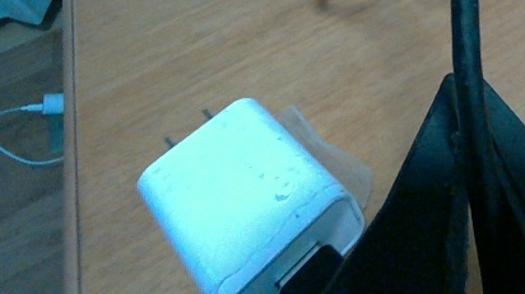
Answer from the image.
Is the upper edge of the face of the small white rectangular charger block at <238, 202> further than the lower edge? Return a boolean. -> True
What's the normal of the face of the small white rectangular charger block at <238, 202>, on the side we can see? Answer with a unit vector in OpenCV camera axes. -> (-0.36, -0.58, -0.73)
